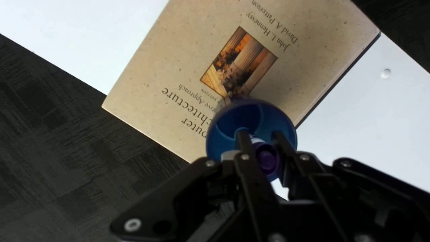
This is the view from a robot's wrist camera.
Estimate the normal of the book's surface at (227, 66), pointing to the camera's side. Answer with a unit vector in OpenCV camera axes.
x=0.04, y=0.31, z=-0.95
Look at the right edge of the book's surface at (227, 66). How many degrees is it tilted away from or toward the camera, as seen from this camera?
5 deg away
